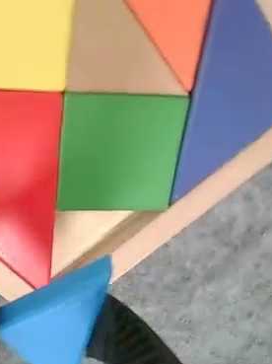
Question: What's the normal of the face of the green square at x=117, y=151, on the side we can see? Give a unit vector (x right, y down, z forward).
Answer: [0.25, 0.37, -0.90]

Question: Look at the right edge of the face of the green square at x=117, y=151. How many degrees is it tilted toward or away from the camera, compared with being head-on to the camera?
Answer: 13° away from the camera

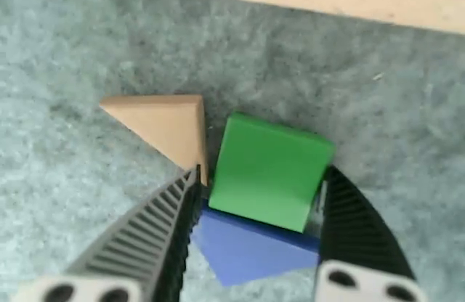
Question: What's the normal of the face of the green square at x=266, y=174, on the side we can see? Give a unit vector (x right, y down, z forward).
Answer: [-0.13, 0.40, -0.91]

